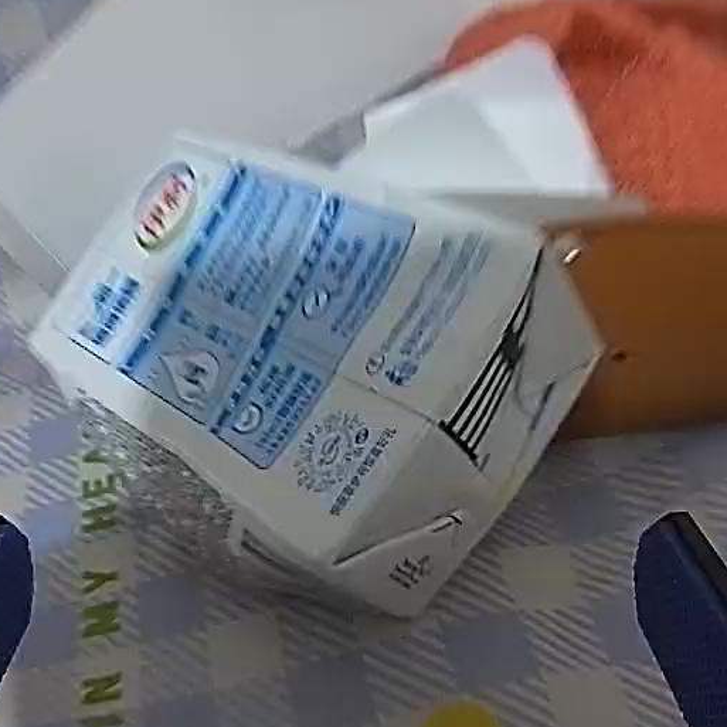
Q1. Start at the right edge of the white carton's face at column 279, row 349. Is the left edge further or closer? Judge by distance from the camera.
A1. Further.

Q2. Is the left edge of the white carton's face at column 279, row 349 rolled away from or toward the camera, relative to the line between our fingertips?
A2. Away from the camera.

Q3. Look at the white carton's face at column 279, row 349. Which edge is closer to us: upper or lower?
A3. The lower edge.

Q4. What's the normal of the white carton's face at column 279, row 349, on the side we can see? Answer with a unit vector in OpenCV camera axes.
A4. x=-0.51, y=-0.34, z=-0.79

